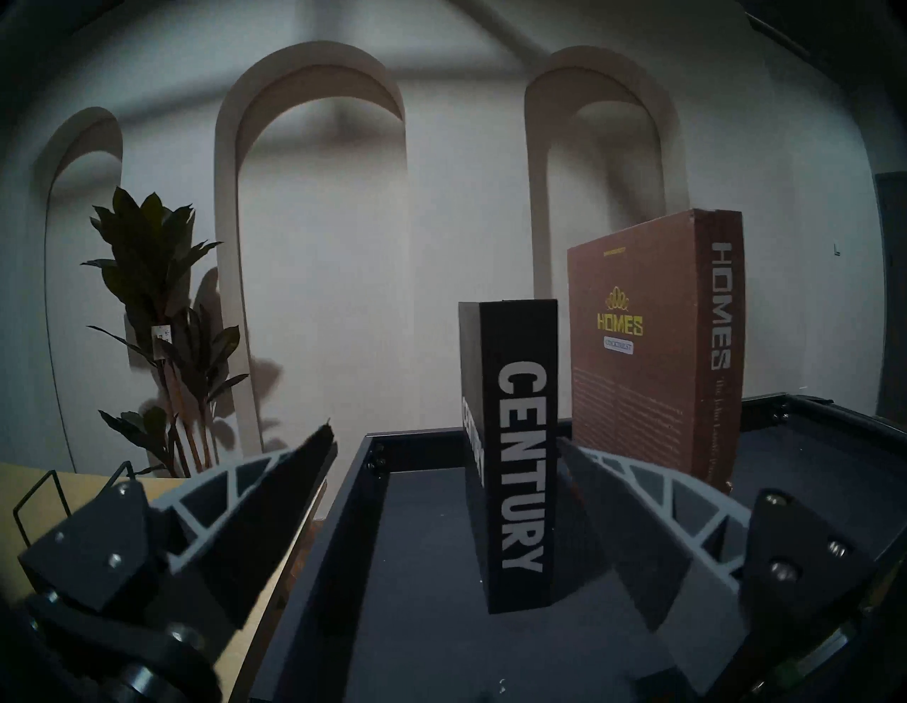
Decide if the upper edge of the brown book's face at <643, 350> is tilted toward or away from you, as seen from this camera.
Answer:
toward me
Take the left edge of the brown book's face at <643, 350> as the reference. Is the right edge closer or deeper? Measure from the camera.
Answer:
closer
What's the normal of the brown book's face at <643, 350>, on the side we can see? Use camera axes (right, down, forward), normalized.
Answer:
(-0.99, 0.10, -0.11)
